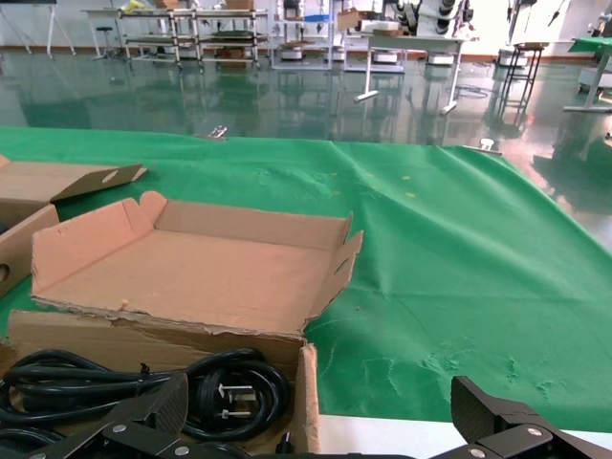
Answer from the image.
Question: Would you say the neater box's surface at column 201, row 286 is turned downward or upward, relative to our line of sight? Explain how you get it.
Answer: Normal (right, down, forward): [0.05, -0.93, -0.37]
Result: up

